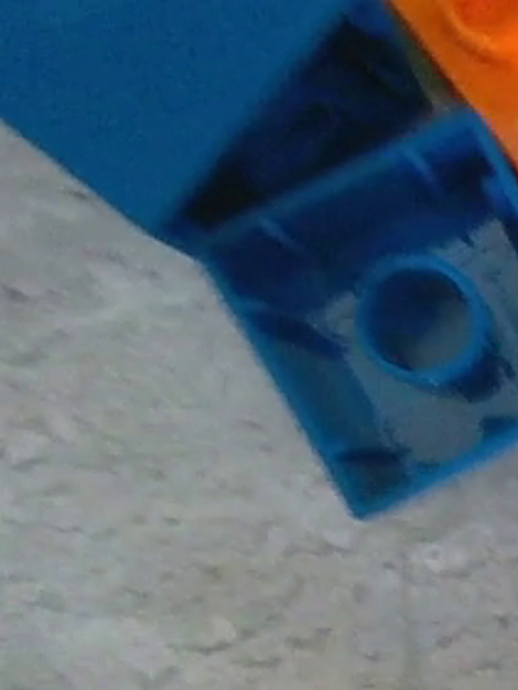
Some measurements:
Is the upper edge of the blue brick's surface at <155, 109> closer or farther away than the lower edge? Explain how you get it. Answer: Normal (right, down, forward): (-0.34, -0.09, -0.94)
Result: Farther away
